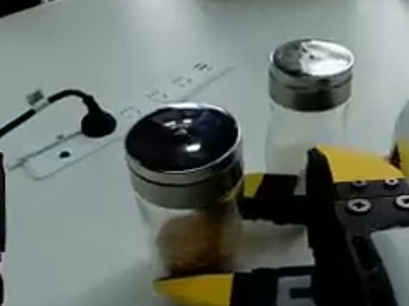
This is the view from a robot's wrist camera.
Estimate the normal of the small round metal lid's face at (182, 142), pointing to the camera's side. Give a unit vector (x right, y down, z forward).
[-0.08, -0.69, -0.72]
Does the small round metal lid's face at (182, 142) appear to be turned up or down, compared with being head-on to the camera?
up
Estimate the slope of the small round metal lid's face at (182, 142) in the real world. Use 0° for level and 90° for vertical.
5°
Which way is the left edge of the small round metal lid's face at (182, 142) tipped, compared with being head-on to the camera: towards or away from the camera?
away from the camera
